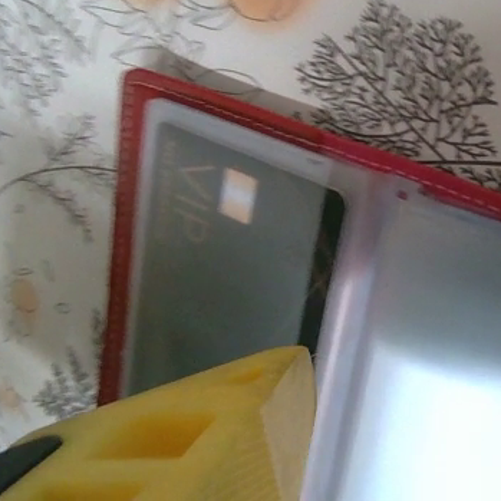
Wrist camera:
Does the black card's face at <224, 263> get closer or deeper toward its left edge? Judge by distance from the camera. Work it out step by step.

Normal (right, down, forward): (-0.70, 0.25, -0.67)
Result: deeper

